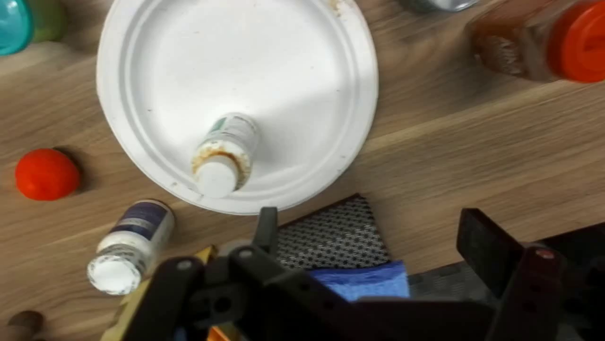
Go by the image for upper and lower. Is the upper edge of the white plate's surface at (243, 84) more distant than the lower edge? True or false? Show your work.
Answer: Normal (right, down, forward): [0.04, 0.41, -0.91]
Result: False
